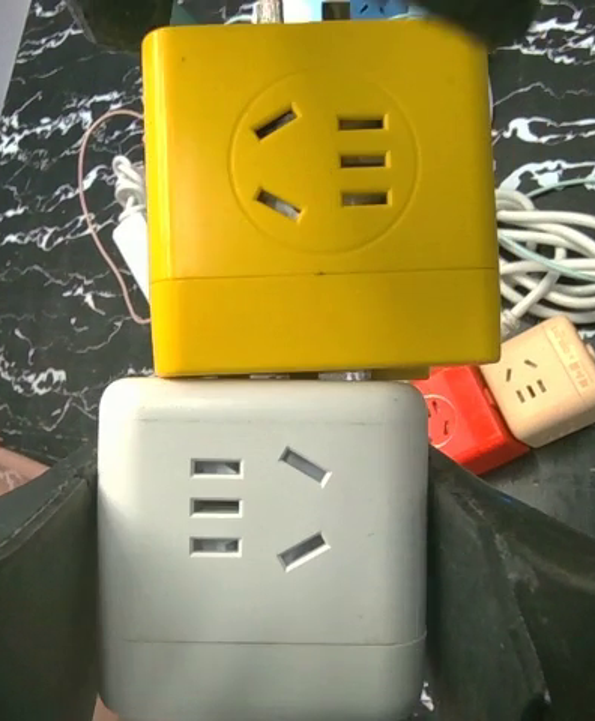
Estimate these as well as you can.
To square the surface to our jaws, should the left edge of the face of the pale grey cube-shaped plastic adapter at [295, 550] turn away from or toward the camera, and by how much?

Turn it toward the camera by 1°

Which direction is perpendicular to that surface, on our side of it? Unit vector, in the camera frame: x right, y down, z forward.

x=0.03, y=-0.05, z=-1.00

